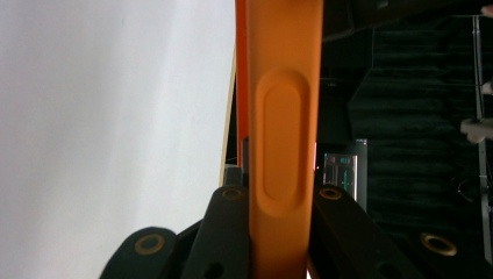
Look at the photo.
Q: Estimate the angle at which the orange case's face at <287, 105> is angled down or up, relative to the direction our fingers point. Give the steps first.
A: Normal (right, down, forward): (-0.01, 0.33, -0.94)
Fingers: (-0.01, -0.31, 0.95)
Result: 1° down
